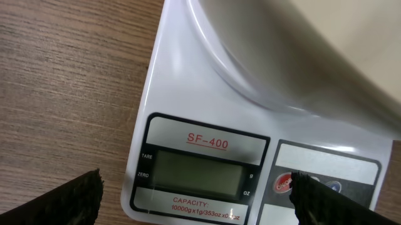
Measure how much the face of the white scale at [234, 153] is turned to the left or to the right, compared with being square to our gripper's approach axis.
To the right by 6°.
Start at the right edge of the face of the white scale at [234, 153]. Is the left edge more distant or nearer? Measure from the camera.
Nearer.
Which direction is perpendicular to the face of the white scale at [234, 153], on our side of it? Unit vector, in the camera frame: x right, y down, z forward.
x=0.09, y=0.06, z=-0.99
